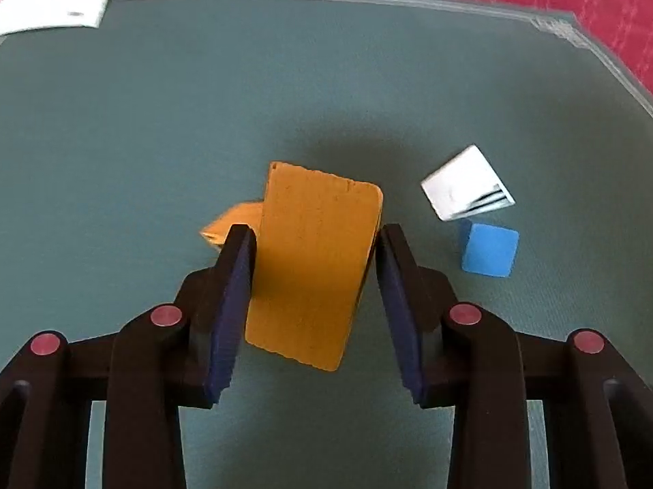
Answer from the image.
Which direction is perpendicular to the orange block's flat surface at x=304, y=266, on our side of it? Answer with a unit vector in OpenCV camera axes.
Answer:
[-0.22, 0.25, -0.94]
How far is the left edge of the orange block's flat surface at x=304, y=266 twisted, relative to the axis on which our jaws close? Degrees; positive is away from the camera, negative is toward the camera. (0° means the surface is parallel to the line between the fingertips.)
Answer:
15
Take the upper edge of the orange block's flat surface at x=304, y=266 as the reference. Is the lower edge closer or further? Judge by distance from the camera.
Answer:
Further.
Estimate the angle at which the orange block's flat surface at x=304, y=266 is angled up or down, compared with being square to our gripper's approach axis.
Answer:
Up by 16 deg.
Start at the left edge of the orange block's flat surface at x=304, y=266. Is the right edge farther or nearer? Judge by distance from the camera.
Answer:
Nearer.
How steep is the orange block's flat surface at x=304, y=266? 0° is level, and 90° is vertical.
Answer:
52 deg.
